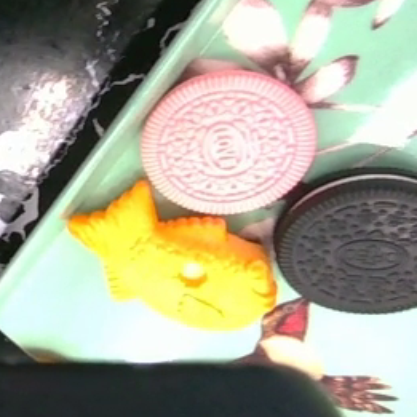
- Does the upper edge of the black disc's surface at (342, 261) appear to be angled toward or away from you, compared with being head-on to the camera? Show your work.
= Normal (right, down, forward): [0.07, 0.55, -0.83]
Result: Toward
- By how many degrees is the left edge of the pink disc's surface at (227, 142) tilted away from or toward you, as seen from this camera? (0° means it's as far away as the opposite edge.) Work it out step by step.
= Normal (right, down, forward): [0.09, 0.54, -0.83]
Result: 8° toward
